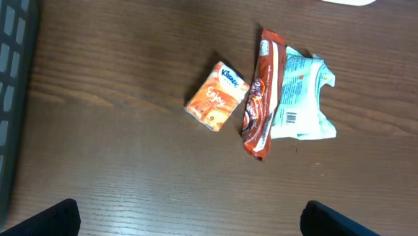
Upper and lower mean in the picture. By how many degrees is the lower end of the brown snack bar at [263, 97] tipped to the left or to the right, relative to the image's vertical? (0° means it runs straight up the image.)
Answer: to the left by 11°
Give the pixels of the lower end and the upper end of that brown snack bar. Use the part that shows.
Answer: [251, 158] and [277, 30]
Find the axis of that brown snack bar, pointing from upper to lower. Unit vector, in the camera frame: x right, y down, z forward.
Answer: x=-0.18, y=0.98, z=-0.01
